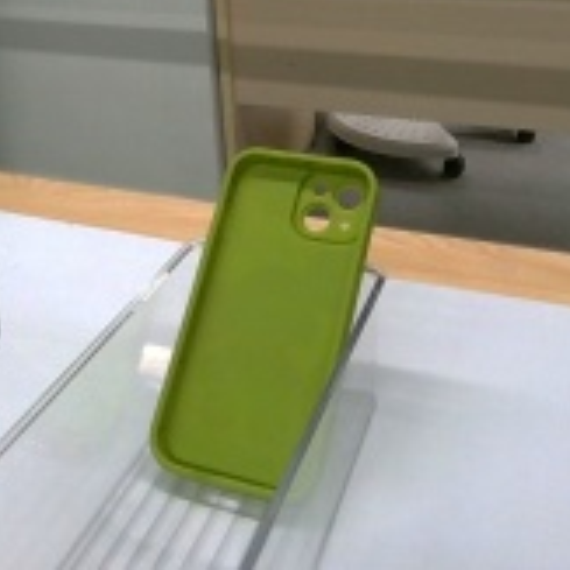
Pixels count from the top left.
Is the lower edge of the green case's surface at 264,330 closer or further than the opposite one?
closer

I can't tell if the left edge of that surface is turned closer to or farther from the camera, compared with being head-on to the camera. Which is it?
farther from the camera

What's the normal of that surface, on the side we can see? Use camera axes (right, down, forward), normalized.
[-0.21, -0.28, -0.94]

